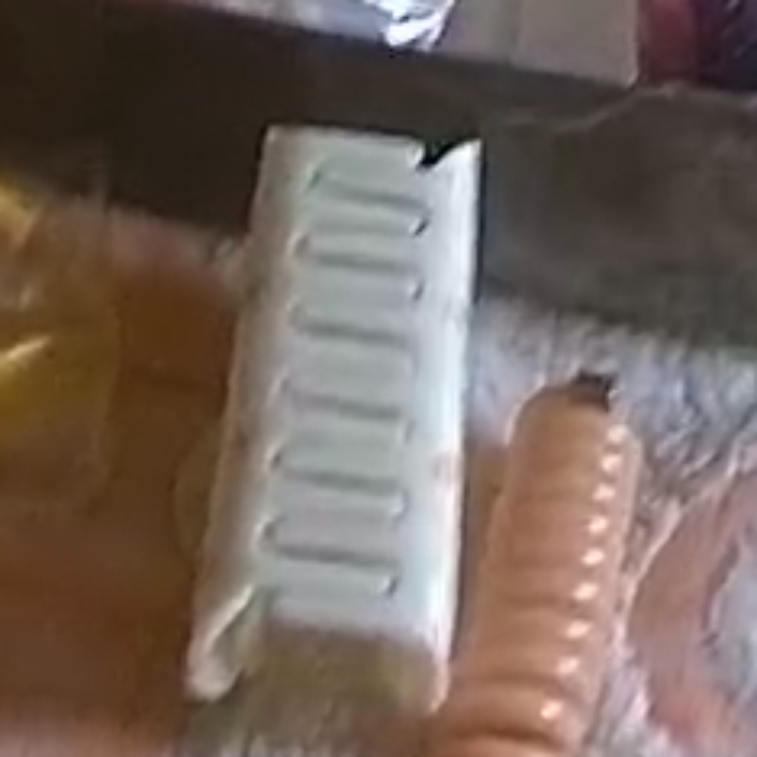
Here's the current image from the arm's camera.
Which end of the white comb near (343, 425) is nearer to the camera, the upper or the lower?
the lower end
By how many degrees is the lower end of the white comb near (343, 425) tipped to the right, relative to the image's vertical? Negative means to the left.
-6
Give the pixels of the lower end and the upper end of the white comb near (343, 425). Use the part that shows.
(314, 715) and (370, 133)
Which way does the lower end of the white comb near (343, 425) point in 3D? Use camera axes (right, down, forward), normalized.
x=-0.07, y=0.85, z=-0.52
